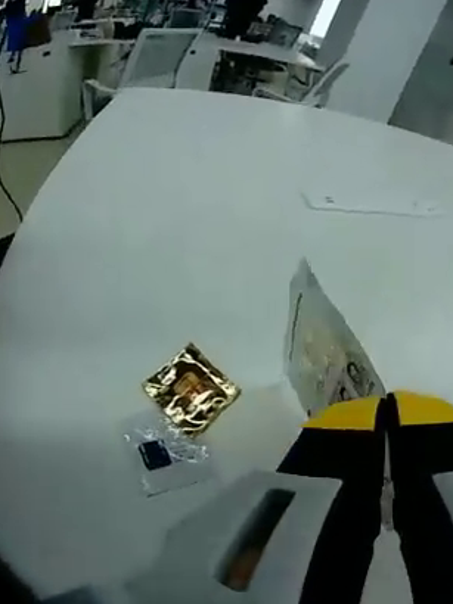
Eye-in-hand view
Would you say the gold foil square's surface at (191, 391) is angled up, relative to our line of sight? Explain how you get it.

Normal (right, down, forward): (0.04, -0.62, -0.78)
Result: yes

